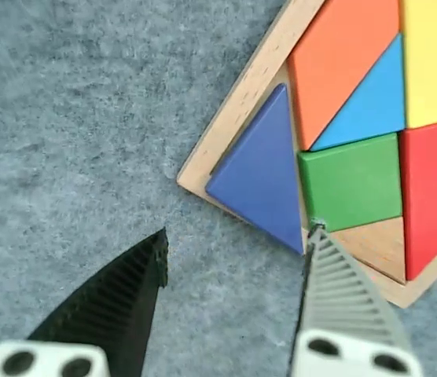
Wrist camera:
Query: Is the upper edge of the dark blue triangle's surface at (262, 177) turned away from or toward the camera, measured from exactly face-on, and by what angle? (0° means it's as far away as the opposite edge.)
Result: 18° toward the camera.
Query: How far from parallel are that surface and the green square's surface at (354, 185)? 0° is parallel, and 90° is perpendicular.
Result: 3°.
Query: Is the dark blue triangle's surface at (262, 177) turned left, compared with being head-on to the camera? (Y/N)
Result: N
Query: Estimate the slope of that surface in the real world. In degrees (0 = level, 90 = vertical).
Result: 2°.
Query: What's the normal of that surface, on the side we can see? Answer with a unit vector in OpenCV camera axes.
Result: x=0.13, y=0.33, z=-0.93
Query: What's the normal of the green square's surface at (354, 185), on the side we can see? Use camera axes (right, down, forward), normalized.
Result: x=0.09, y=0.37, z=-0.93
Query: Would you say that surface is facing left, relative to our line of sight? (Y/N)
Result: N
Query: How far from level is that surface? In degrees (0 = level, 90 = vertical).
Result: 0°.
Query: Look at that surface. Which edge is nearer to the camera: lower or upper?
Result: The upper edge.
